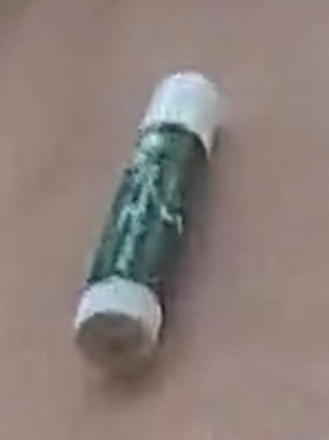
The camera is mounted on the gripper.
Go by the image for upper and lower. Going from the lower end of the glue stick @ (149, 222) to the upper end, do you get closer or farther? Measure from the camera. Farther
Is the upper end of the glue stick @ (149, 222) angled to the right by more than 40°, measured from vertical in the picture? Nope
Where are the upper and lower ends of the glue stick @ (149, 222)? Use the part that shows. (202, 74) and (104, 373)
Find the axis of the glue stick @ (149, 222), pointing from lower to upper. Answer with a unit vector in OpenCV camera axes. x=0.19, y=-0.65, z=0.73
